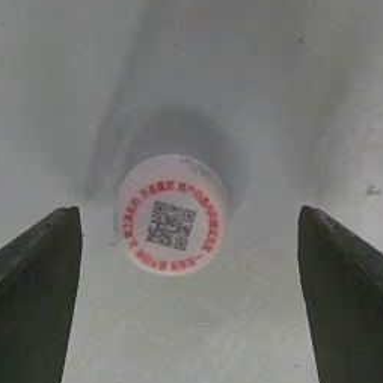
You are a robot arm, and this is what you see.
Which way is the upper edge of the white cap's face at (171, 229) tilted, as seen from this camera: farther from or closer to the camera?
Closer
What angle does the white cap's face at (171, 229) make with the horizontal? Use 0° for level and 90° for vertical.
1 deg
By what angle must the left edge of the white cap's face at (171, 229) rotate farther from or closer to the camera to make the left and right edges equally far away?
Turn it 4 deg closer to the camera
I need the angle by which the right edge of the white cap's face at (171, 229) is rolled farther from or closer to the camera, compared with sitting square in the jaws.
1 deg closer
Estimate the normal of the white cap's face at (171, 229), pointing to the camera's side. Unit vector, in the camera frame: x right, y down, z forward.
x=-0.03, y=0.32, z=-0.95
